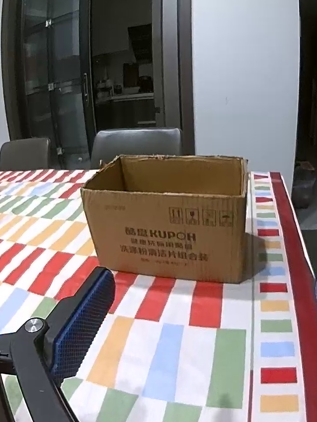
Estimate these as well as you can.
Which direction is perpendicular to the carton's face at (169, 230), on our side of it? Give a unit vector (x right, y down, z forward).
[-0.30, 0.51, -0.80]
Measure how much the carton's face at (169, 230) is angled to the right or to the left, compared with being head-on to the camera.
left by 19 deg
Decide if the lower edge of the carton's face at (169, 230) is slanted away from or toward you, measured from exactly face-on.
away
